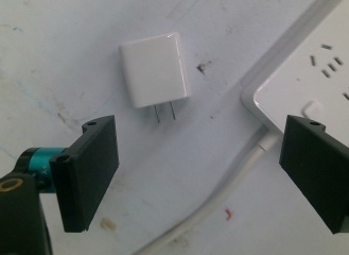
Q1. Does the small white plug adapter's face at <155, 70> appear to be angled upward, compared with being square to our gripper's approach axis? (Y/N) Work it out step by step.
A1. Normal (right, down, forward): (0.02, 0.13, -0.99)
Fingers: (0.02, -0.30, 0.95)
Result: Y

